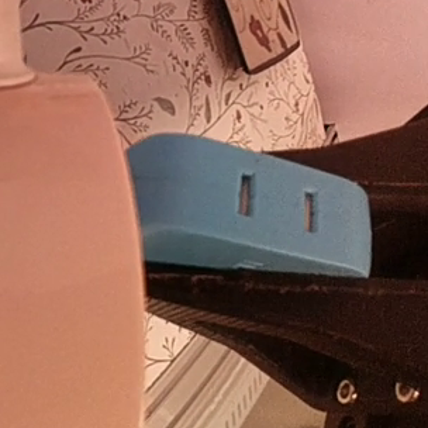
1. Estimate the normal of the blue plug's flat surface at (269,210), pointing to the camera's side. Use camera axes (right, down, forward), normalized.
[0.41, -0.28, -0.86]
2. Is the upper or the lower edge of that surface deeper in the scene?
upper
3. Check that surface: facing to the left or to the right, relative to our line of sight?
right
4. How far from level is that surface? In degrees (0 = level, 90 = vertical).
38°
